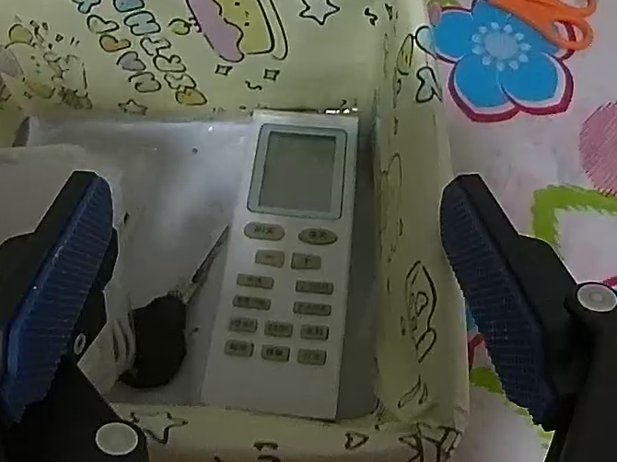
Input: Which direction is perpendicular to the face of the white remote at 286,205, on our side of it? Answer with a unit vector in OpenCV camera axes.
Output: [0.00, -0.41, -0.91]
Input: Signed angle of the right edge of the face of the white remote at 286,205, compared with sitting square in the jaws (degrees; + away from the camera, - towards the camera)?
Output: -3
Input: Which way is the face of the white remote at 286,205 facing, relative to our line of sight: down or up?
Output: up
